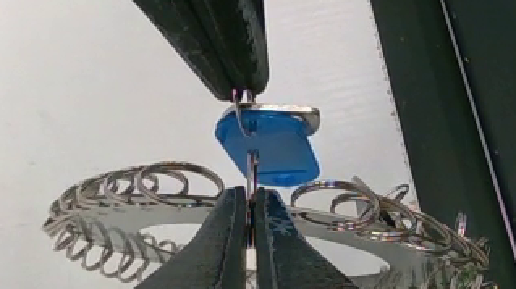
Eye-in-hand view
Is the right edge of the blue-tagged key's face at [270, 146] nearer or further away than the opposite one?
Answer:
further away
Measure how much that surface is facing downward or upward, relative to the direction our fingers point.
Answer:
7 degrees down
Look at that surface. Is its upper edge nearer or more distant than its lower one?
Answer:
nearer
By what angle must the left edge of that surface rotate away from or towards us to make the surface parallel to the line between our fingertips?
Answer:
turn it 4 degrees away from us
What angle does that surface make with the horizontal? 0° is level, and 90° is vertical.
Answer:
81 degrees
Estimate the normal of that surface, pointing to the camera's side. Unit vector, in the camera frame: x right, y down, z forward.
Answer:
(0.07, 0.86, -0.51)
